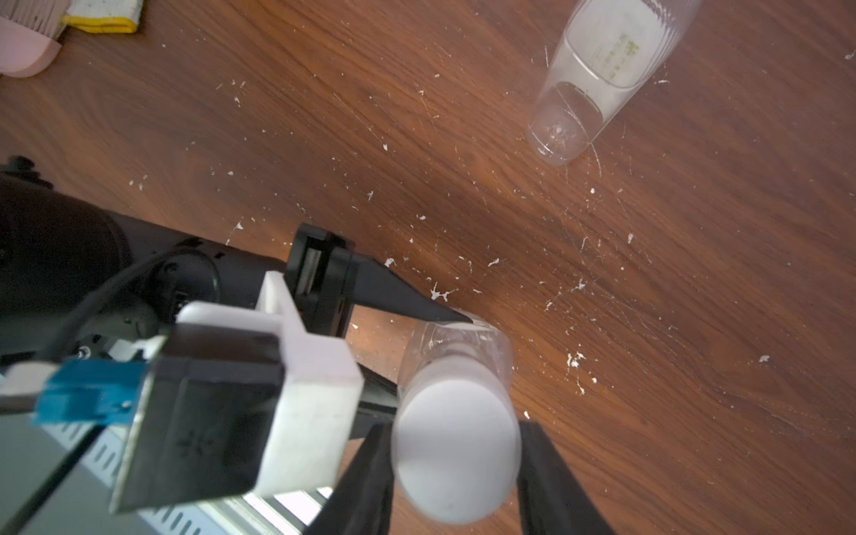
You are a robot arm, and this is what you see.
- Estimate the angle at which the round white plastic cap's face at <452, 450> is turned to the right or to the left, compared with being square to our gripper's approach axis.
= 0°.
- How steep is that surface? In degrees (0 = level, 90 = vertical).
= 4°.
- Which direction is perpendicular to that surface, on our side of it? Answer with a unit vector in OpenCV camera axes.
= (-0.06, -0.06, -1.00)
